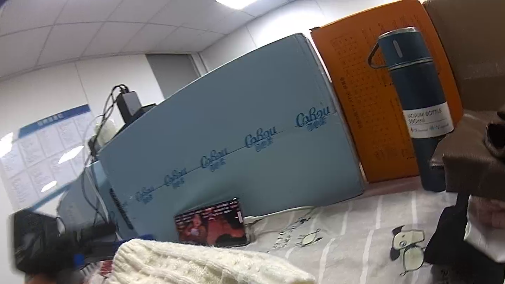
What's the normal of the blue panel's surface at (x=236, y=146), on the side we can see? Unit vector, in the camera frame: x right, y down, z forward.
[-0.26, 0.12, -0.96]
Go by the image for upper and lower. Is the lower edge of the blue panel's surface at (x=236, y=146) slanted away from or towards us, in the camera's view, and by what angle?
9 deg away
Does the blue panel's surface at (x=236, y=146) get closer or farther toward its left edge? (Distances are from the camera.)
farther
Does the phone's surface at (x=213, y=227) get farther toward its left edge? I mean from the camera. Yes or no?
yes
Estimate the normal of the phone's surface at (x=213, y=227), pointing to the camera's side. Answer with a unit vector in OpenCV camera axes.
[-0.55, -0.13, -0.83]
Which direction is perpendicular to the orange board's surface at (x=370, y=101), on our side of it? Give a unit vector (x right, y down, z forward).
[-0.52, 0.26, -0.81]
